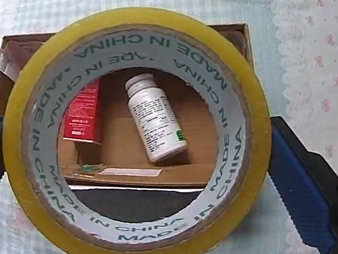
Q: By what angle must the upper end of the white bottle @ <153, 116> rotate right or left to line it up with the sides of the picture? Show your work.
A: Ends: upper <137, 75>; lower <170, 158>
Result: Turn it right by 22°
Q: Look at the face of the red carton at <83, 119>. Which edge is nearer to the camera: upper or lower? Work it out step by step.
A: Normal (right, down, forward): [-0.07, -0.15, -0.99]
Result: The lower edge
